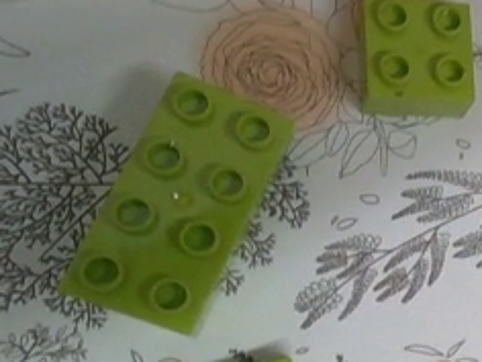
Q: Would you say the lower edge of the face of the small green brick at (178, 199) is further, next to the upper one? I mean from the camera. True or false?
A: false
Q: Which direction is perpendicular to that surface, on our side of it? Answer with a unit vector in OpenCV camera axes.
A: (-0.04, -0.20, -0.98)
